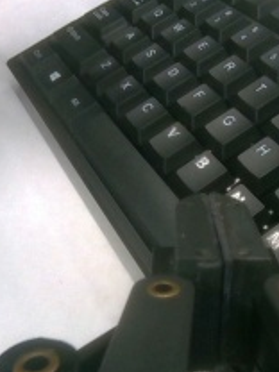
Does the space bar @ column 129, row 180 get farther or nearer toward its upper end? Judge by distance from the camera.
farther
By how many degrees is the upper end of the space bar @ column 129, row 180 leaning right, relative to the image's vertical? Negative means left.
-35
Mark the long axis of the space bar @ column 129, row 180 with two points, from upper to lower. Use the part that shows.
column 83, row 114 and column 173, row 244
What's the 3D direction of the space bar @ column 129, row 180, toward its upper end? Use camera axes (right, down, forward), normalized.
(-0.46, -0.65, 0.60)
